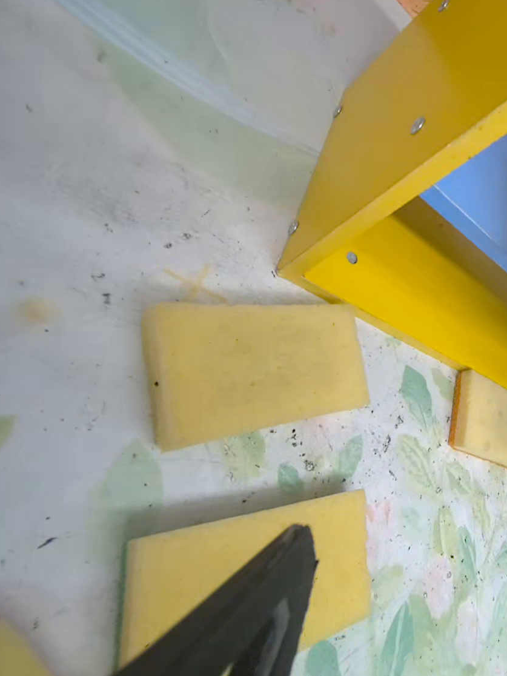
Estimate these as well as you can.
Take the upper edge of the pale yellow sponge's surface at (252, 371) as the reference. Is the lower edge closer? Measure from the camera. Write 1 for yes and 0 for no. 1
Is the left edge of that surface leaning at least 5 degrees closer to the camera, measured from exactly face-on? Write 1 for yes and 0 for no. 1
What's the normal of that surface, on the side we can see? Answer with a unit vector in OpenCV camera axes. x=0.40, y=-0.24, z=-0.89
